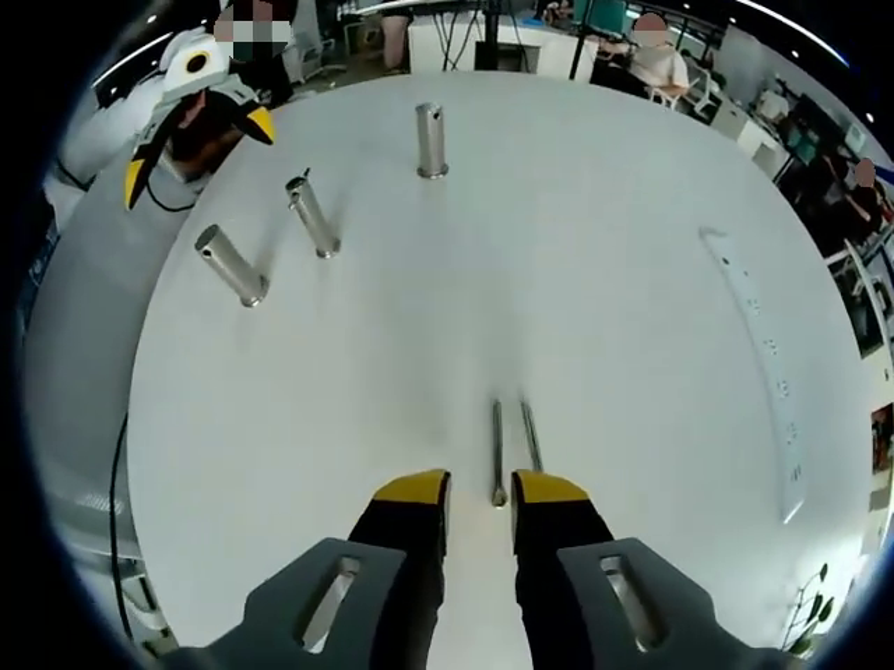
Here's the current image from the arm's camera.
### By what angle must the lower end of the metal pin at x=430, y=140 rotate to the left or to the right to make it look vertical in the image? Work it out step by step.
Ends: lower x=433, y=178; upper x=428, y=103
Result: turn it to the left by 4°

